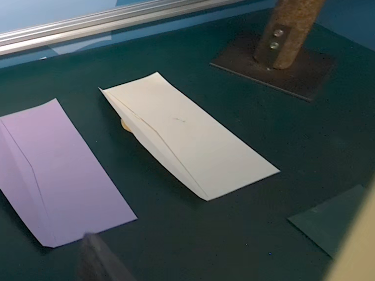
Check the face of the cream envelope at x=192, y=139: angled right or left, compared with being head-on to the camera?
right
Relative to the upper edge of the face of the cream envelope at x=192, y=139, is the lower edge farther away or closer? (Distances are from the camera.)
closer
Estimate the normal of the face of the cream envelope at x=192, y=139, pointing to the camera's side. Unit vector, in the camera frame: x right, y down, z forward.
[0.26, -0.67, -0.69]
